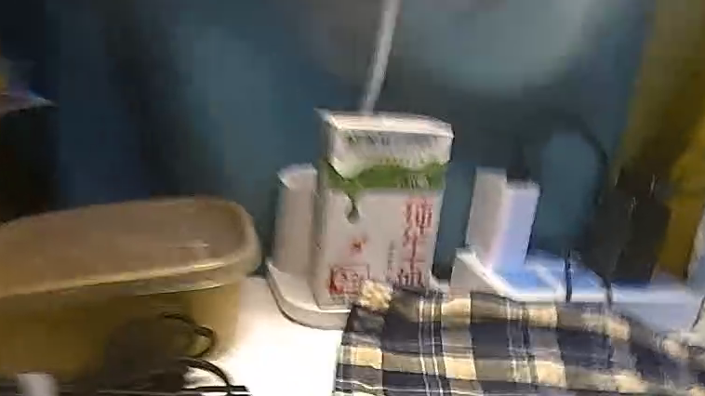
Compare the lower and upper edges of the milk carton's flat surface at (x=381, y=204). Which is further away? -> Lower
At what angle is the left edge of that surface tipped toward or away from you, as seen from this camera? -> Toward by 16°
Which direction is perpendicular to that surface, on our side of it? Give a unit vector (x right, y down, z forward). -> [0.23, 0.26, -0.94]
